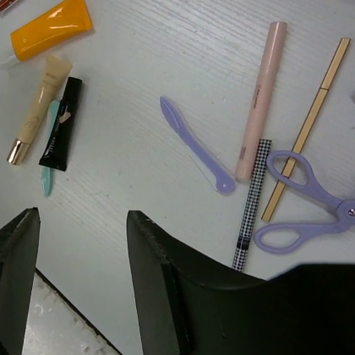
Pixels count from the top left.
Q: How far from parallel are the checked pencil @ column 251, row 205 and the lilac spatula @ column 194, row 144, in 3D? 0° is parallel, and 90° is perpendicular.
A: 48 degrees
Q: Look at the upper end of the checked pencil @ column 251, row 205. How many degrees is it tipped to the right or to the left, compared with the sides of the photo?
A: Right by 13 degrees
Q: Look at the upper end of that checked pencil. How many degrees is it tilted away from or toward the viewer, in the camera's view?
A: Toward by 6 degrees
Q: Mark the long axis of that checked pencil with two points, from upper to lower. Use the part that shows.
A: column 266, row 139 and column 237, row 270
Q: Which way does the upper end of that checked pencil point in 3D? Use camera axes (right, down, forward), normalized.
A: x=0.19, y=-0.98, z=-0.06
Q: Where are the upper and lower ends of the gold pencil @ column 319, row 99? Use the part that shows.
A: column 347, row 38 and column 295, row 152
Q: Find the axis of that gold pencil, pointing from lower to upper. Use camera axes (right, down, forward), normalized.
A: x=0.36, y=-0.93, z=-0.08
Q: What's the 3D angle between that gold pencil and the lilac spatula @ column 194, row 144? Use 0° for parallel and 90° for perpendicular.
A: 58 degrees
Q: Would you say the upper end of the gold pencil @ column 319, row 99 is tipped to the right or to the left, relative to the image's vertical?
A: Right
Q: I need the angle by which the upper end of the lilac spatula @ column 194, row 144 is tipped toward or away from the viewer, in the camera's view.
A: Away by 8 degrees
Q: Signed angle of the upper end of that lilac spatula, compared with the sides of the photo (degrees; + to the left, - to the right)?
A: 39
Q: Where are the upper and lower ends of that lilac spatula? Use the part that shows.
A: column 158, row 98 and column 233, row 191
